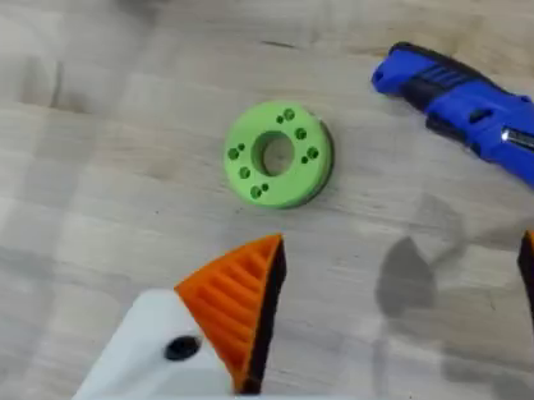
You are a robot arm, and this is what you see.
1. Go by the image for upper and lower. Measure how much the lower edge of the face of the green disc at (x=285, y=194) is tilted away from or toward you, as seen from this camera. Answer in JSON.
{"direction": "toward", "degrees": 7}
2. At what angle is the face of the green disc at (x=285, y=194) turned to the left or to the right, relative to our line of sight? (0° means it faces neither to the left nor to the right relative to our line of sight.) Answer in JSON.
{"direction": "left", "degrees": 23}
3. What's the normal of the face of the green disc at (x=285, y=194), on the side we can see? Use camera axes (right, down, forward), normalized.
x=-0.43, y=-0.09, z=-0.90
